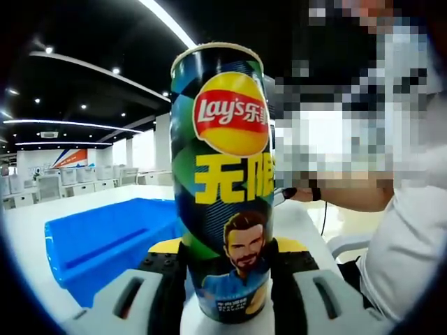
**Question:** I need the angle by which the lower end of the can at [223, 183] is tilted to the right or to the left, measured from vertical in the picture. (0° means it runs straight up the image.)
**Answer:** To the right by 4°

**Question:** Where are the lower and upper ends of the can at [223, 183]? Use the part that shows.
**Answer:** [236, 322] and [215, 42]

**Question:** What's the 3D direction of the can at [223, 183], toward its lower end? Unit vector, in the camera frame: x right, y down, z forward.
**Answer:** (0.07, 1.00, 0.01)

